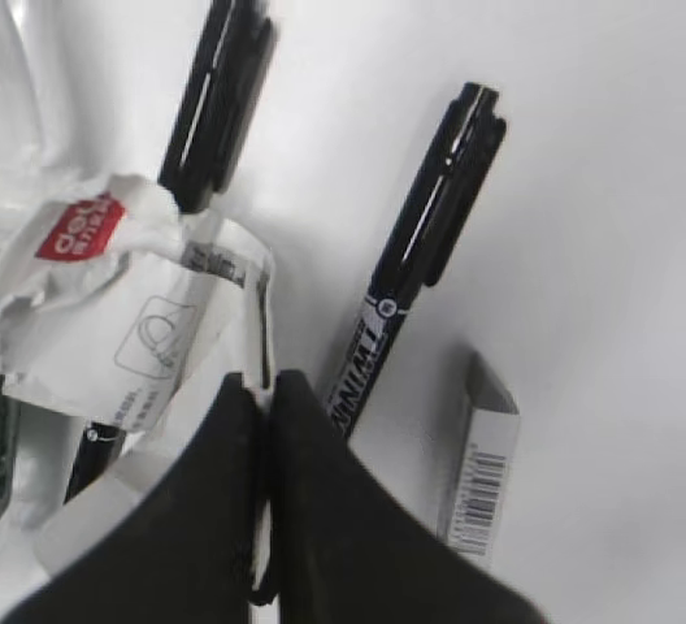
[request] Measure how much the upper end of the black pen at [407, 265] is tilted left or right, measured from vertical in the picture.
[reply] Right by 26°
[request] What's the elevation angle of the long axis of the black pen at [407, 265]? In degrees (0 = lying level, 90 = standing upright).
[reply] 1°
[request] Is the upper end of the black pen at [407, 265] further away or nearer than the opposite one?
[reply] Nearer
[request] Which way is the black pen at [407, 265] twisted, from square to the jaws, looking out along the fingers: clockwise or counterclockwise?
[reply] Clockwise
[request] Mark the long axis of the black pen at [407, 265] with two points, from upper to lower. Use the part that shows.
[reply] [493, 90] and [327, 428]
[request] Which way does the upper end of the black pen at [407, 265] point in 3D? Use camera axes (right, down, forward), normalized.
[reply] (0.40, -0.87, -0.29)
